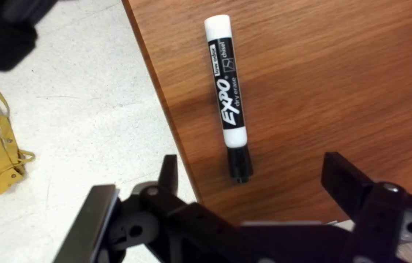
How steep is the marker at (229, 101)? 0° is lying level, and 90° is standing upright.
1°.
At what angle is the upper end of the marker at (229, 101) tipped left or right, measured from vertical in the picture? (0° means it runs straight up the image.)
9° left.
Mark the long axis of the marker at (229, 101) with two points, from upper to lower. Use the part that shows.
(215, 15) and (242, 183)
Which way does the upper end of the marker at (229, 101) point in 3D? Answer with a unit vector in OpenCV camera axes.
(-0.17, -0.97, -0.14)
